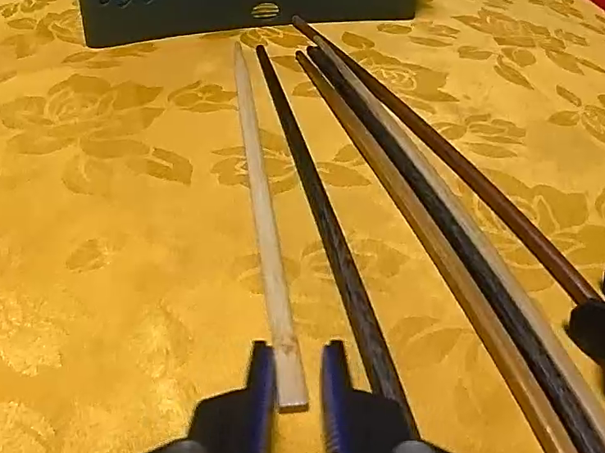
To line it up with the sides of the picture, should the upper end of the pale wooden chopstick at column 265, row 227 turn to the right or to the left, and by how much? Turn it 9 degrees right.
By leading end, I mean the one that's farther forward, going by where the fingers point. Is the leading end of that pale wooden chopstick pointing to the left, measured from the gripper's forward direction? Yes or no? Yes.
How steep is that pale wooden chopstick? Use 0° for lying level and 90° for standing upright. 1 degree.
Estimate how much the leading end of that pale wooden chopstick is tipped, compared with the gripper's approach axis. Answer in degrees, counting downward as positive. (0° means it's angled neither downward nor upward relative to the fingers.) -31
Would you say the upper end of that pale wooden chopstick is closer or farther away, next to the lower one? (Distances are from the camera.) Farther away.
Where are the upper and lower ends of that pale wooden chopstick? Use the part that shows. column 237, row 45 and column 296, row 410
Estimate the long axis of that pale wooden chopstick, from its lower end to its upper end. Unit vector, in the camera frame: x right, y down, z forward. (-0.16, -0.71, 0.69)
